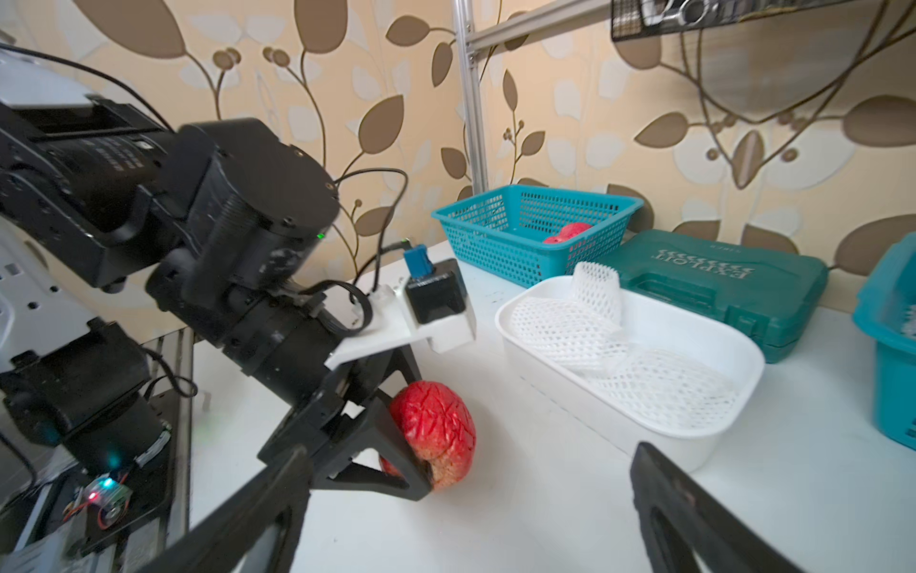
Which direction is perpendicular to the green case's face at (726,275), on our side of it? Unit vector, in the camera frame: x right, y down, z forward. [-0.17, -0.87, -0.46]
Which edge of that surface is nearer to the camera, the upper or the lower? The lower edge.
